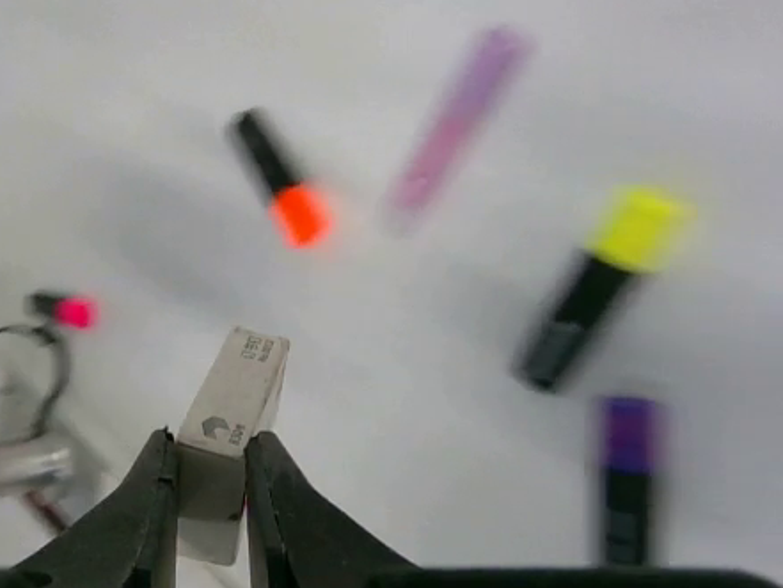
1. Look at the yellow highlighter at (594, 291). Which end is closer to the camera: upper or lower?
upper
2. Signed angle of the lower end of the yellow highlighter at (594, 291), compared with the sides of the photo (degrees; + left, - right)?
35
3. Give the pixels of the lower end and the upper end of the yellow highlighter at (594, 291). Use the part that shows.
(529, 382) and (665, 191)
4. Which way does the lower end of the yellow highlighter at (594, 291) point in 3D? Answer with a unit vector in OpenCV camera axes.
(-0.44, 0.83, 0.34)
